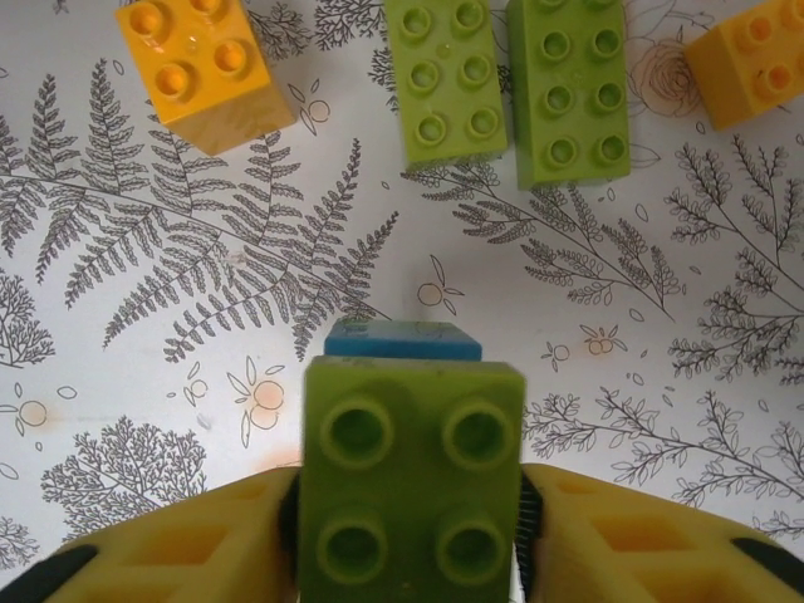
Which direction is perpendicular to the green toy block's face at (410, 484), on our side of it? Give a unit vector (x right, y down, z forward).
[0.02, 0.02, -1.00]
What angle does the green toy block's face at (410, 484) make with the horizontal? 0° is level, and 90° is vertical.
3°
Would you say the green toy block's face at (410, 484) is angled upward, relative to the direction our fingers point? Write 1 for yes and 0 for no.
1
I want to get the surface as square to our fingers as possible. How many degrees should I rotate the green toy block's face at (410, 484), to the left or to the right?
Turn it 2° left
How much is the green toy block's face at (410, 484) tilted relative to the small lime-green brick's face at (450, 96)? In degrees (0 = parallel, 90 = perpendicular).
3°
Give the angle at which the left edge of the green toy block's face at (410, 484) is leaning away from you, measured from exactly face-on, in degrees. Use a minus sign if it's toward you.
-2
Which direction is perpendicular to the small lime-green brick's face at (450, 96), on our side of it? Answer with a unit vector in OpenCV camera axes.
[0.03, 0.07, -1.00]
